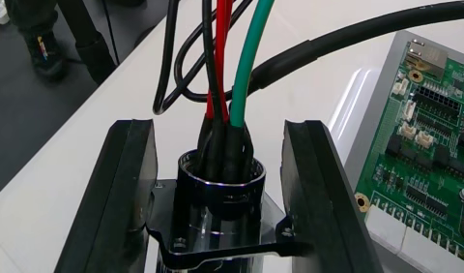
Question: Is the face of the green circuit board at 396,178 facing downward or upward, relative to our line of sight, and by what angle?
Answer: Up by 20 degrees.

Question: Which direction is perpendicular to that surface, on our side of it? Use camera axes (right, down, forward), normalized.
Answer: (-0.05, -0.39, -0.92)

